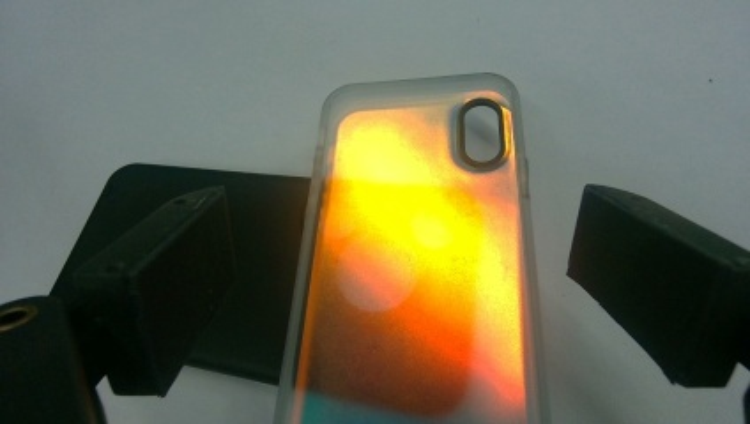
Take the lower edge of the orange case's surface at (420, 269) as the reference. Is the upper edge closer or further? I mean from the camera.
further
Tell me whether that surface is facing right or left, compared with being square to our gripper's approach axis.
left
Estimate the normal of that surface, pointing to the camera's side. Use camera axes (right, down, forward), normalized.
(-0.15, -0.37, -0.92)
